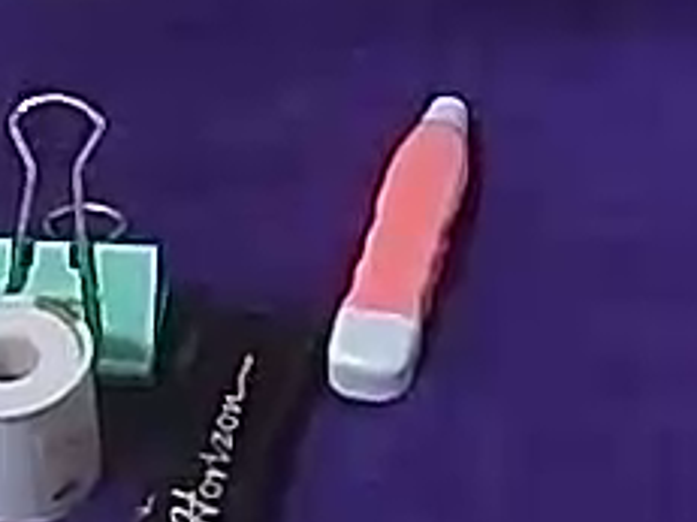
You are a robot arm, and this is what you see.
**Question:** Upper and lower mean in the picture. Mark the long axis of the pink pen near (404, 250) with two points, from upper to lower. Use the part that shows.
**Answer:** (453, 97) and (356, 403)

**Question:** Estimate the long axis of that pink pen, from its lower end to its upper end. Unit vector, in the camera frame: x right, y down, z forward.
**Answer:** (0.22, -0.65, 0.73)

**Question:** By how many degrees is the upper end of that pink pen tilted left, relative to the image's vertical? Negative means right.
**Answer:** -18

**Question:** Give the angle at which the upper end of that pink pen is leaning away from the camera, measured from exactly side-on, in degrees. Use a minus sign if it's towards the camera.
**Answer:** 48

